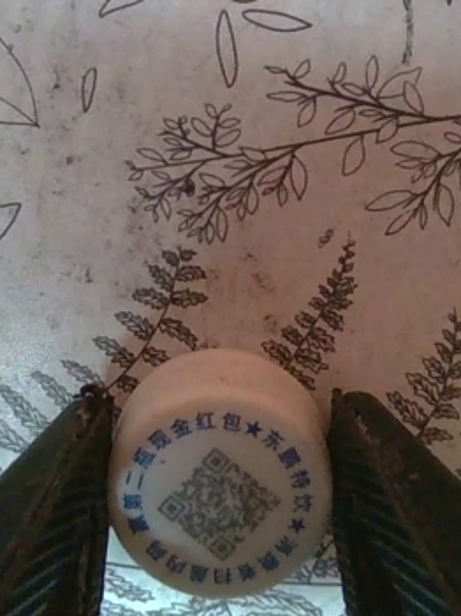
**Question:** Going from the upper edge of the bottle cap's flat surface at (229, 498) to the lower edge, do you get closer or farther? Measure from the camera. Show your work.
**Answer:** Normal (right, down, forward): [0.00, 0.33, -0.94]
Result: farther

